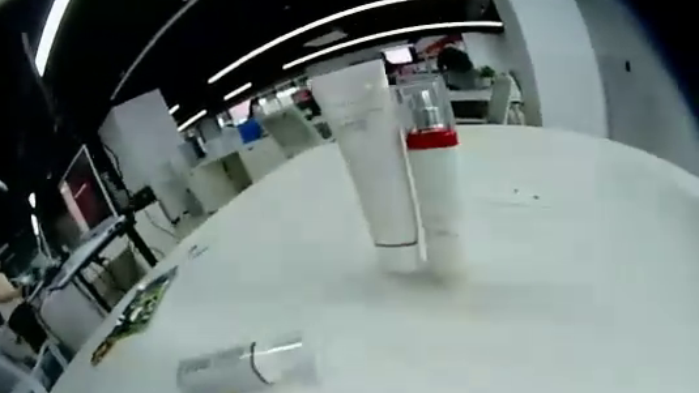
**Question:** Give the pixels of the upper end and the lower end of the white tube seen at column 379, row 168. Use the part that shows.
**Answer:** column 344, row 67 and column 402, row 273

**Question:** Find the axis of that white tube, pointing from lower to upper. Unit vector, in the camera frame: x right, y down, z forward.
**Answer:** [-0.27, -0.91, -0.31]

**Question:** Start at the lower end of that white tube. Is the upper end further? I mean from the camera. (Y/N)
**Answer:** N

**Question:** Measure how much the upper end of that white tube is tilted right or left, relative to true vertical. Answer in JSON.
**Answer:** {"direction": "none", "degrees": 0}

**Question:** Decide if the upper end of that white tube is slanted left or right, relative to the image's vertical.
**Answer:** left

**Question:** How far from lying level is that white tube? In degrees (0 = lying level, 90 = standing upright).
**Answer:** 88 degrees

